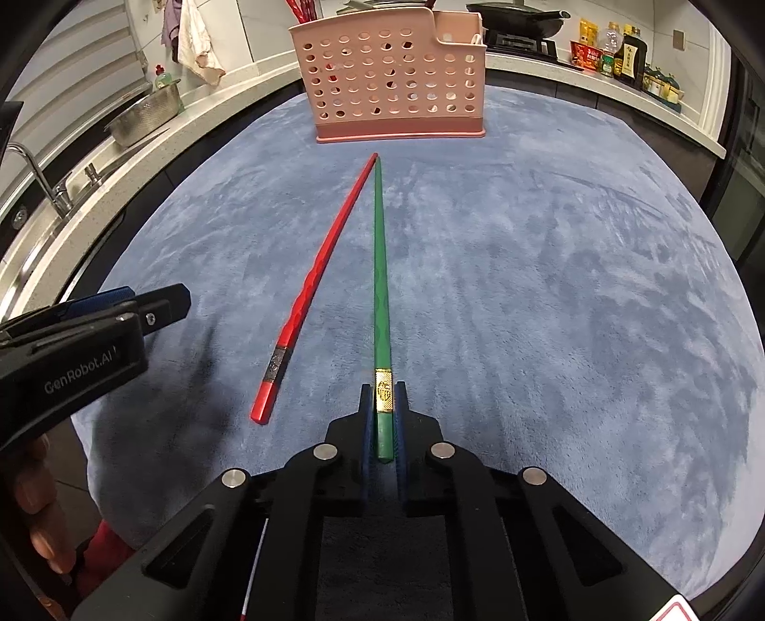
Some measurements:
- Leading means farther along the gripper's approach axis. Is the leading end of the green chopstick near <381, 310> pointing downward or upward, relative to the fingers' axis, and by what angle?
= Up by 42 degrees.
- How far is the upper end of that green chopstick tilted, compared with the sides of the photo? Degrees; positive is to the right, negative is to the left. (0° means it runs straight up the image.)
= -1
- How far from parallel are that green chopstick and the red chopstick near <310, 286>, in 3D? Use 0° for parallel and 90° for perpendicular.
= 14 degrees.
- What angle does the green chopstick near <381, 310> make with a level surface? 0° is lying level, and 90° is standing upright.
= 1 degree.
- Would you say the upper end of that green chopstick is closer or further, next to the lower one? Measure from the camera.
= Further.
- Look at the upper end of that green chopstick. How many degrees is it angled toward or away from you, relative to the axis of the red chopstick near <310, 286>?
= Away by 4 degrees.
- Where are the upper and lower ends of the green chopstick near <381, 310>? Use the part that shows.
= <377, 157> and <385, 463>
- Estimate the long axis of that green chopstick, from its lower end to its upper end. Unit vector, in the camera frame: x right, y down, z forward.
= (-0.02, -0.81, 0.58)
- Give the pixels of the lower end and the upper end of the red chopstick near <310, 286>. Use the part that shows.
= <257, 423> and <376, 153>
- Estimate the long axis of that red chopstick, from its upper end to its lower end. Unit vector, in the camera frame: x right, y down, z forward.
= (-0.22, 0.82, -0.53)
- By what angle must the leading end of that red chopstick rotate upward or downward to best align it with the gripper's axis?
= Turn it down by 44 degrees.
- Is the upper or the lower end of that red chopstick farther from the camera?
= Upper.
